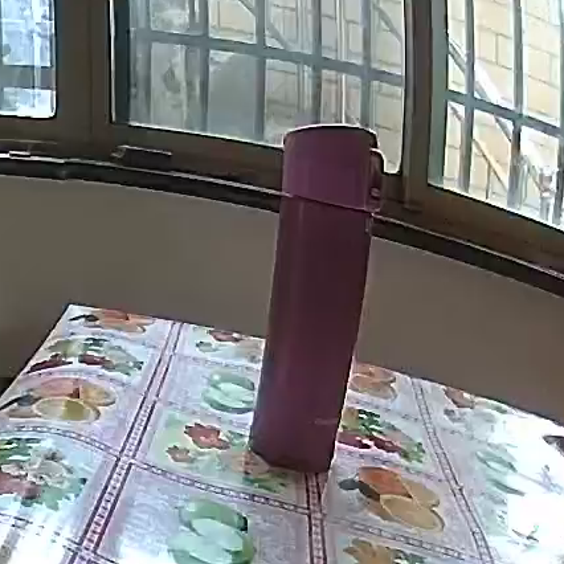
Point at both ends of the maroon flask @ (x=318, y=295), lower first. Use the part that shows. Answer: (x=283, y=468) and (x=336, y=121)
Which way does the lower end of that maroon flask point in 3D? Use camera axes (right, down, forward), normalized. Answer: x=-0.19, y=0.97, z=0.16
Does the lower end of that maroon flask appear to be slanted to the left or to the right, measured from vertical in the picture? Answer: to the left
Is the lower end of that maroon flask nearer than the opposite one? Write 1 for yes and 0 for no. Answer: 0
